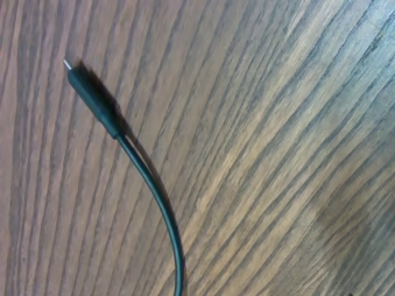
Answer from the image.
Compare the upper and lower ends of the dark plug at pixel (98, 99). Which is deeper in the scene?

The upper end

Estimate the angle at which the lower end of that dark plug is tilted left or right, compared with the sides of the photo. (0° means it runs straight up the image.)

Right by 35 degrees

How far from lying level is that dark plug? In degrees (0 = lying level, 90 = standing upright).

1 degree

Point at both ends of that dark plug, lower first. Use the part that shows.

(123, 135) and (69, 58)

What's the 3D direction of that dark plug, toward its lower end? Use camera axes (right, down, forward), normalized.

(0.51, 0.83, -0.22)

